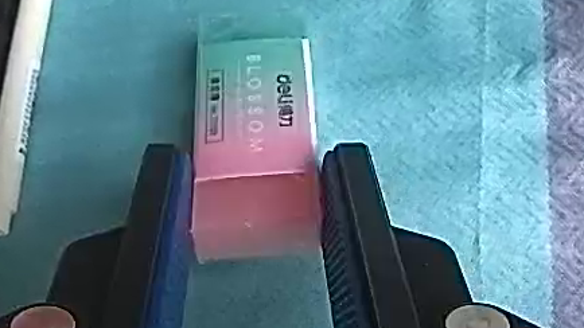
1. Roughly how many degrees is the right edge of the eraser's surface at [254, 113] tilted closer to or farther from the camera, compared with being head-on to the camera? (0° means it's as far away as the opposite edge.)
6 deg closer.
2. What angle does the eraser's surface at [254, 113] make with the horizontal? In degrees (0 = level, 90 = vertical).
26 deg.
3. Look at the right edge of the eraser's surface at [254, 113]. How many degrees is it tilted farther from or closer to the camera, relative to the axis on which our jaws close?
4 deg closer.
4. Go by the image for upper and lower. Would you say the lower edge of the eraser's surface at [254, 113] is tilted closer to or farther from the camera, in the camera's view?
Closer.
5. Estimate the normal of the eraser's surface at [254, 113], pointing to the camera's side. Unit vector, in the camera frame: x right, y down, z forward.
[-0.04, -0.67, -0.74]
